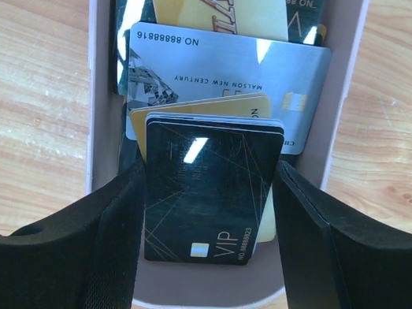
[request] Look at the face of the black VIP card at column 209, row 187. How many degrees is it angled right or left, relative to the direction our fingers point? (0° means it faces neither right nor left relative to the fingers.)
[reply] 2 degrees right.
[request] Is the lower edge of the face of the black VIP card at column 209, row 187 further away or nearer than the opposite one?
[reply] Further away.
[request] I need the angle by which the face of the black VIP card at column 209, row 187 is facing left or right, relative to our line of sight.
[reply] 0 degrees.
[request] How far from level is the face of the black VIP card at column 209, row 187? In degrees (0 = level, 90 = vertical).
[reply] 15 degrees.
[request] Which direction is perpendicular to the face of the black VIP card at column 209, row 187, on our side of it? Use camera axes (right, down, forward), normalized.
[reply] [-0.01, 0.58, -0.81]
